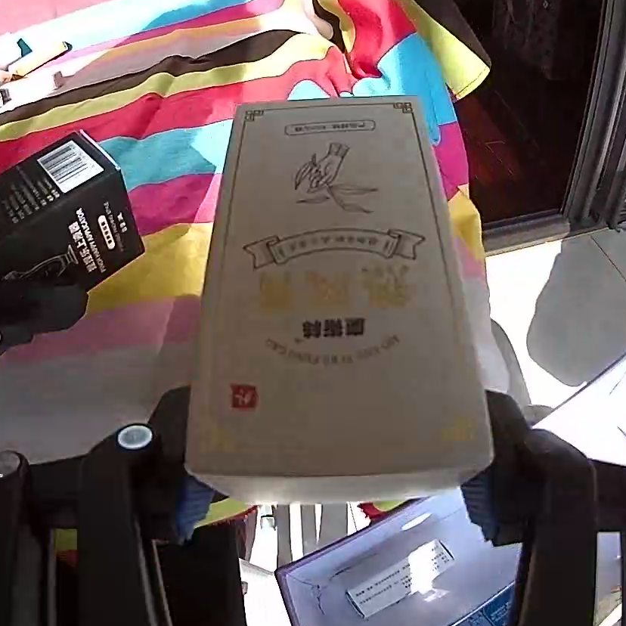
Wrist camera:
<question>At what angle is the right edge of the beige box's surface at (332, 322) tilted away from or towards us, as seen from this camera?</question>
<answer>towards by 1 degree</answer>
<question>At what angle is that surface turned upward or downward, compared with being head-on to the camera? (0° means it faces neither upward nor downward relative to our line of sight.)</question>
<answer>up by 22 degrees</answer>
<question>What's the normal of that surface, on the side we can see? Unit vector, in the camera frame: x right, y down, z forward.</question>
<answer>(-0.05, -0.40, -0.92)</answer>
